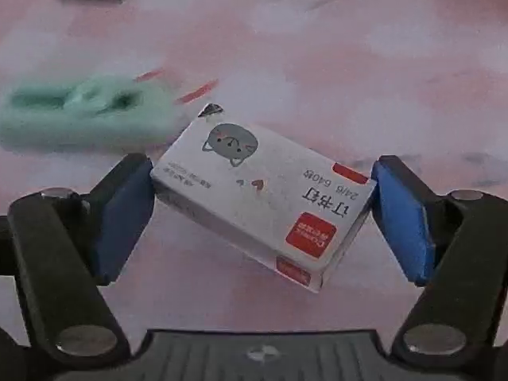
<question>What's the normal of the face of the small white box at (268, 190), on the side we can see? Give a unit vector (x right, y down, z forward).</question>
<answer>[-0.03, -0.47, -0.88]</answer>
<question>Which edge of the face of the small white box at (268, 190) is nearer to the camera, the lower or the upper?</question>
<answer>lower</answer>
